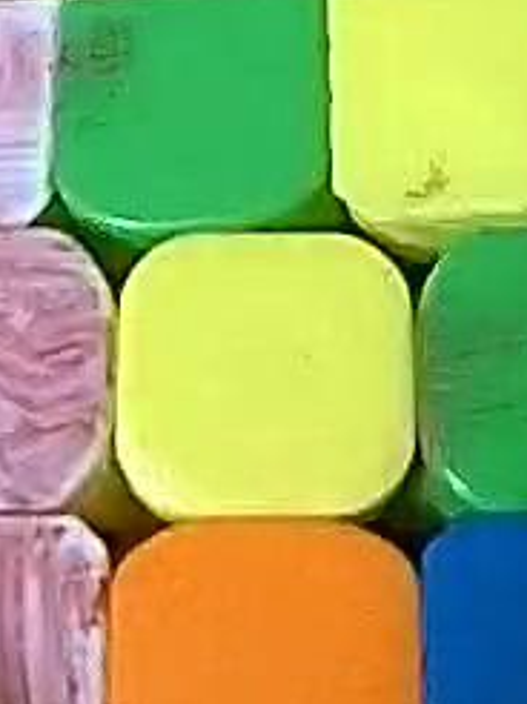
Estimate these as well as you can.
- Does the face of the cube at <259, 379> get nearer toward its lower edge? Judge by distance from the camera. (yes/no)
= yes
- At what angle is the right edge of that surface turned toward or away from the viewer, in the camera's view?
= toward by 3 degrees
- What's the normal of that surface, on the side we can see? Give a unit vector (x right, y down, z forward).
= x=-0.05, y=-0.27, z=-0.96
